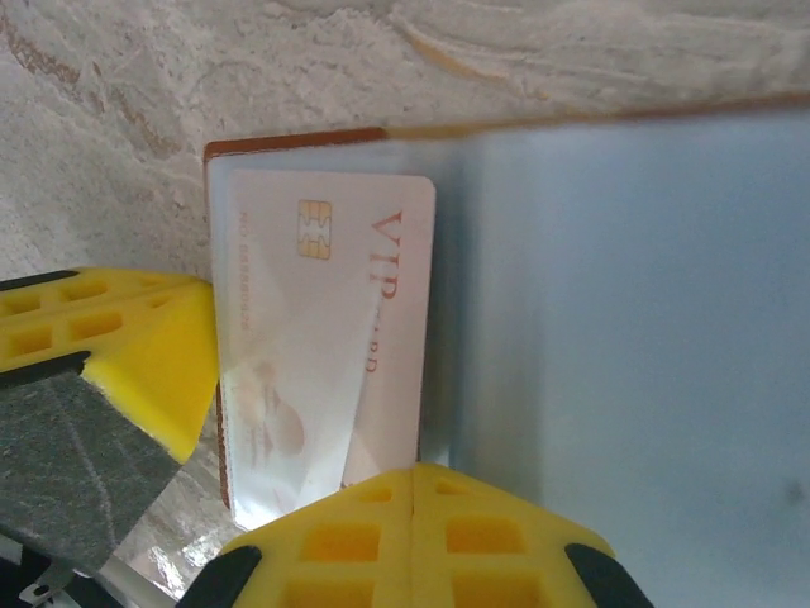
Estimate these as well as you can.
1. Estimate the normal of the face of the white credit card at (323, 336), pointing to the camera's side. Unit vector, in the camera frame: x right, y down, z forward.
x=-0.56, y=0.17, z=-0.81
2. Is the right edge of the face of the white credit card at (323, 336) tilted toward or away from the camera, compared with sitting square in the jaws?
toward
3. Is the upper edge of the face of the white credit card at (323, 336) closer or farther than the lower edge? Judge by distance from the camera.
closer
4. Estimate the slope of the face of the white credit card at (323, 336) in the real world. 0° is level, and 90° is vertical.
2°
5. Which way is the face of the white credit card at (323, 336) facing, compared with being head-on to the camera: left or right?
left
